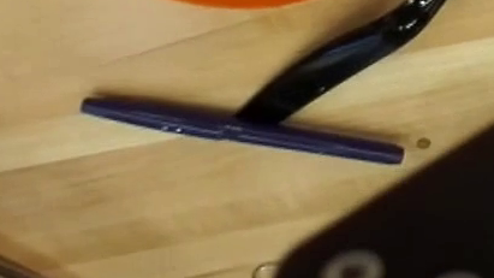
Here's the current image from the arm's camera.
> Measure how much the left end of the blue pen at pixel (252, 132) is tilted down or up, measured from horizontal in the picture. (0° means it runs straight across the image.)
9 degrees up
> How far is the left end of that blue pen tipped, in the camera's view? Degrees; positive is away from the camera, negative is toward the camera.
2
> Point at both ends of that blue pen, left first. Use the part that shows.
(82, 104) and (403, 157)
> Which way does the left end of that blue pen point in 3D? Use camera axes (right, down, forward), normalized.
(-0.98, -0.22, 0.04)
